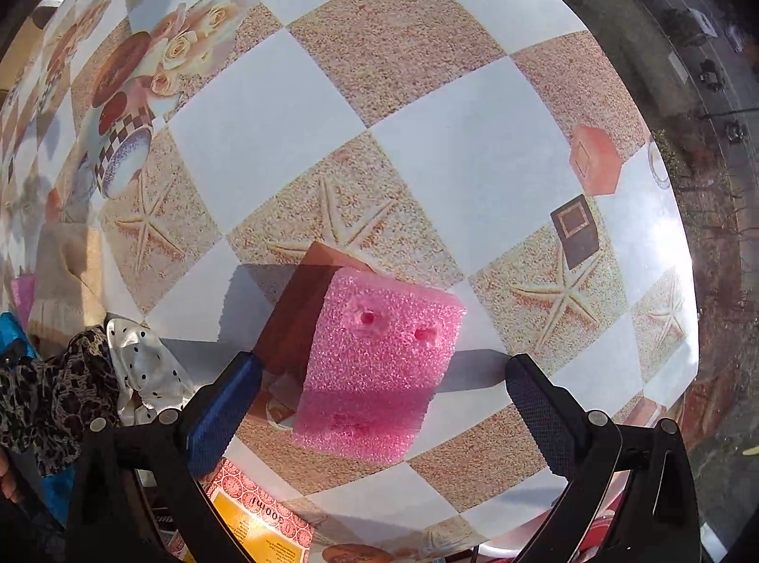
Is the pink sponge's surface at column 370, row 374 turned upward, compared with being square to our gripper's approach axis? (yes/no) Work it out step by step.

Normal (right, down, forward): [0.01, 0.12, -0.99]
Fingers: [0.01, -0.29, 0.96]
Result: yes

